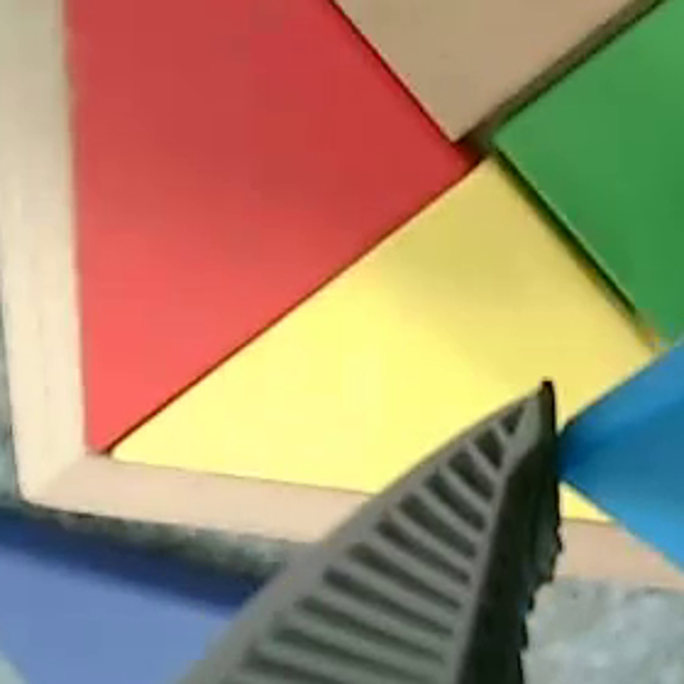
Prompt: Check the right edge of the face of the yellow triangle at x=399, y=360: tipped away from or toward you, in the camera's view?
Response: toward me

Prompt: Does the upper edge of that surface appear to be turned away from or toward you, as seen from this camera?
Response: toward me

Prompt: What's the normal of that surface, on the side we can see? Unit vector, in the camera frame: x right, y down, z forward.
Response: (-0.24, 0.53, -0.82)

